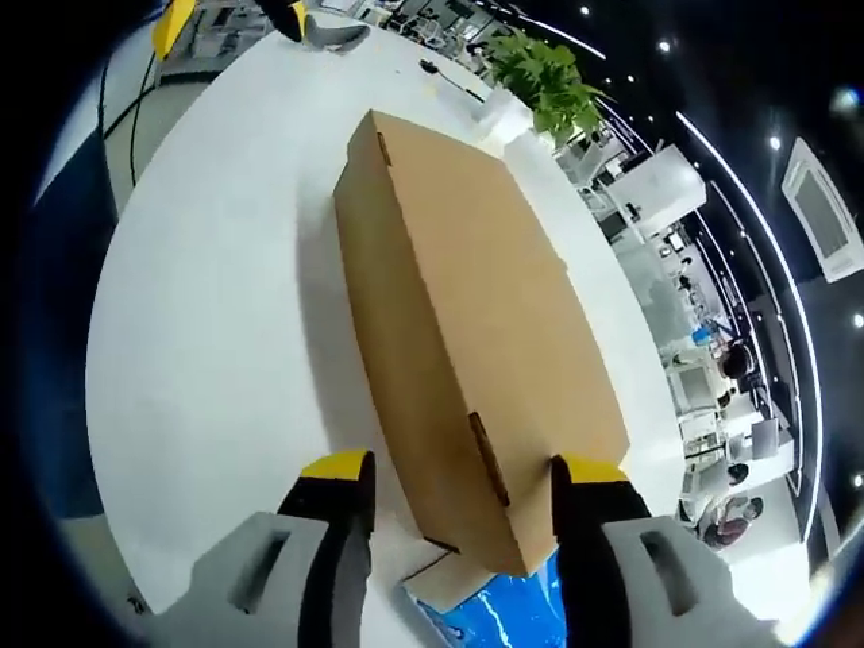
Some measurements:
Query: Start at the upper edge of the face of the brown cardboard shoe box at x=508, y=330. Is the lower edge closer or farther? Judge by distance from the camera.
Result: closer
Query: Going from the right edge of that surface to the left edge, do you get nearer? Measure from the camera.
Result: yes
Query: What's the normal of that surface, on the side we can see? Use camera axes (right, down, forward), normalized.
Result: x=0.51, y=-0.41, z=-0.76
